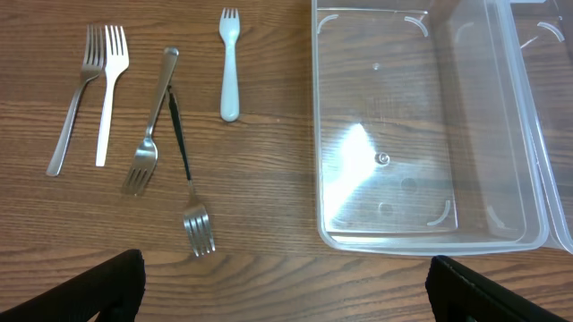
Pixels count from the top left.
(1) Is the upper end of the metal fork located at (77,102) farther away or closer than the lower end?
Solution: farther away
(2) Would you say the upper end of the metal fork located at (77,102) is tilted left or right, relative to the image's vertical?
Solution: right
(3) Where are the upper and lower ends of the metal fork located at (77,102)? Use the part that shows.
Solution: (103,29) and (50,175)
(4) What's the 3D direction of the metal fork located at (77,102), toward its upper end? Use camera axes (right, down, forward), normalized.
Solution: [0.16, -0.96, 0.24]
